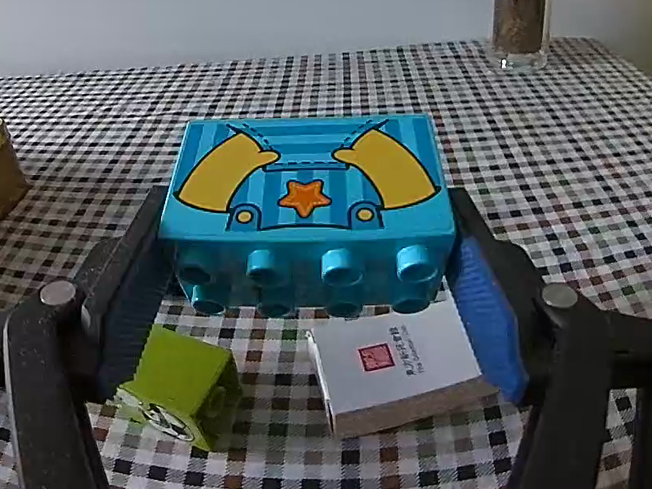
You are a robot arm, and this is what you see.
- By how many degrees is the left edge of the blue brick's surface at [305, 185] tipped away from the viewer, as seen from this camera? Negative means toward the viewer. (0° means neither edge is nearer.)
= 4
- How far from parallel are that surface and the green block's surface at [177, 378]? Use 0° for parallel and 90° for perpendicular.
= 14°
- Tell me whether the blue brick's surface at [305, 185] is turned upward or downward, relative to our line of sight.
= up
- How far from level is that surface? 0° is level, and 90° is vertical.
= 14°
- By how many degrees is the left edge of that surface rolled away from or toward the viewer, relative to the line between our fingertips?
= away by 3°
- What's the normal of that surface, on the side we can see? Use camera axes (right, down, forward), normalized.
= (-0.02, -0.55, -0.84)
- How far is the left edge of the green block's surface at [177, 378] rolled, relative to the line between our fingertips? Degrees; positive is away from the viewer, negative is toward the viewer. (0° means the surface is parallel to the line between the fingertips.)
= 4
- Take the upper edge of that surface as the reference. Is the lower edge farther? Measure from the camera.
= no
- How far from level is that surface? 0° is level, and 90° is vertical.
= 1°
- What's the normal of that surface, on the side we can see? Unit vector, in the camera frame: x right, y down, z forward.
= (-0.05, -0.74, -0.68)
